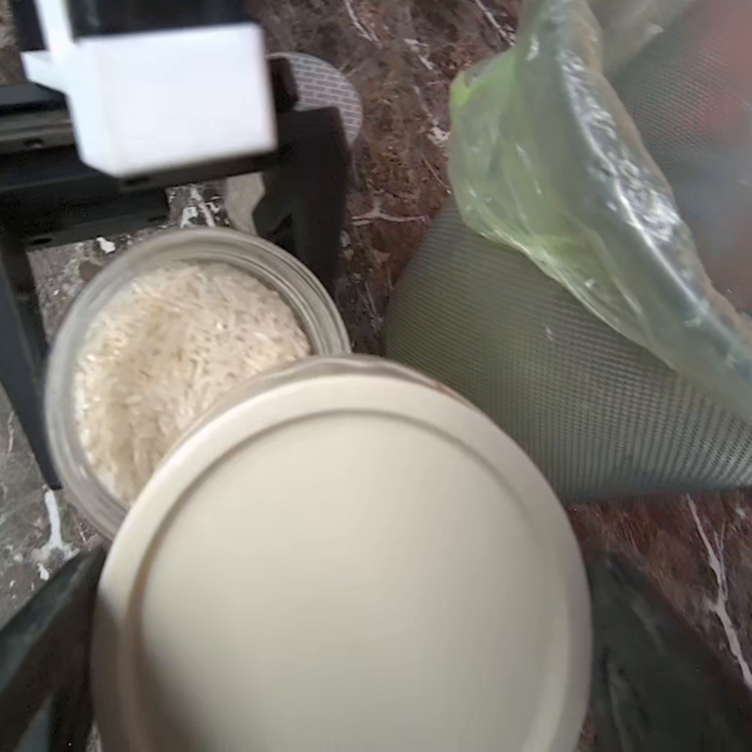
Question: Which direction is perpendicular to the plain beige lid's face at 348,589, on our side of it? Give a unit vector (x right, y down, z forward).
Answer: x=0.12, y=0.16, z=-0.98

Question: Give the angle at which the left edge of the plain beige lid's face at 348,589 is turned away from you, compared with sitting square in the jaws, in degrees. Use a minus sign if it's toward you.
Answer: -4

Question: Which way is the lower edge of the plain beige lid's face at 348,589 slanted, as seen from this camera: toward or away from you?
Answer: Away.

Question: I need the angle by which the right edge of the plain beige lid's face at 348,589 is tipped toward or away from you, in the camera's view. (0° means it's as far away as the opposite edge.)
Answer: 5 degrees away.

